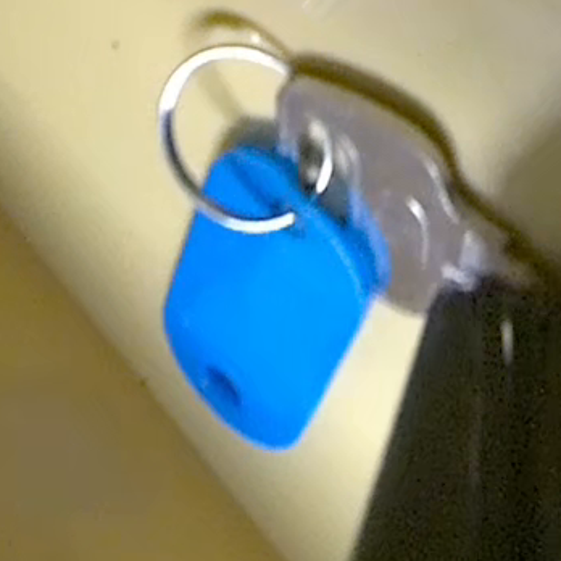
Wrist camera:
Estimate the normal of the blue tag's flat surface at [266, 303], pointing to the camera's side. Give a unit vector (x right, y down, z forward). [-0.63, 0.61, -0.48]
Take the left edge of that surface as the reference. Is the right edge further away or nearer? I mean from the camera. Nearer
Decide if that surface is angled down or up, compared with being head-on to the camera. Down
